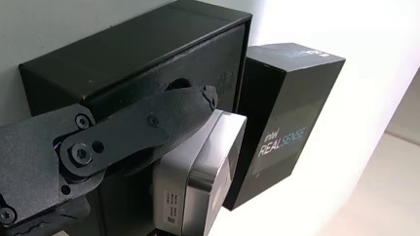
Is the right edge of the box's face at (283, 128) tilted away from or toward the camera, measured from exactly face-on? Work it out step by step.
Normal (right, down, forward): x=0.79, y=0.38, z=-0.48
Result: away from the camera
